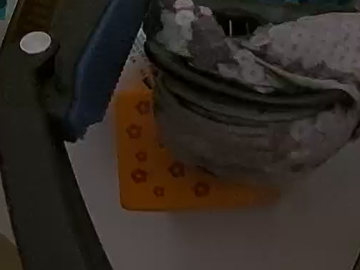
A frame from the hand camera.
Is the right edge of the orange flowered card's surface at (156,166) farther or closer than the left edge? closer
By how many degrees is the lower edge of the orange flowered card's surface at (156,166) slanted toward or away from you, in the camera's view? 7° toward
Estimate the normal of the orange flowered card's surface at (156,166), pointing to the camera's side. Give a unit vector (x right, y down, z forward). x=-0.34, y=-0.17, z=-0.92
